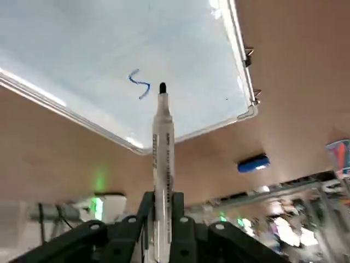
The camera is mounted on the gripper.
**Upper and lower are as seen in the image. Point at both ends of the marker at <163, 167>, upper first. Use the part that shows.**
<164, 83> and <162, 262>

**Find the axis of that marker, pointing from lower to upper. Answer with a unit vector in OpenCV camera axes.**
(0.01, -1.00, -0.05)

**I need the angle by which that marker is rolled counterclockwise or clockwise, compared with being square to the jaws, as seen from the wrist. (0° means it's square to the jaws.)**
clockwise by 1°

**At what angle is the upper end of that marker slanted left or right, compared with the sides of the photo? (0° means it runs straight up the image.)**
0°

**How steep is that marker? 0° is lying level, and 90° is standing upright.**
57°

